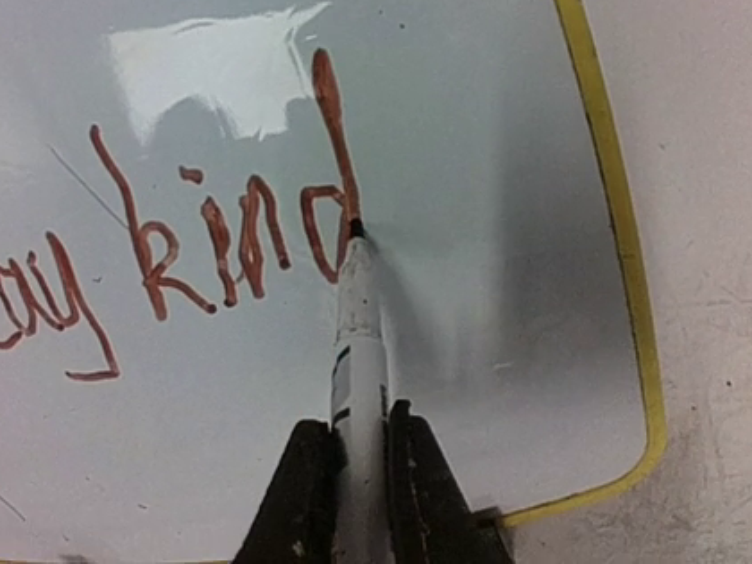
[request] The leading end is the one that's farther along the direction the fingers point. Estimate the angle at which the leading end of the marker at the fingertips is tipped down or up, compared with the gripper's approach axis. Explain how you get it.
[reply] Ends: upper (356, 219); lower (364, 563)
Axis, lower to upper (right, down, forward): x=-0.04, y=-0.52, z=0.85
Fingers: x=-0.03, y=-0.64, z=0.77
Result: Down by 9 degrees
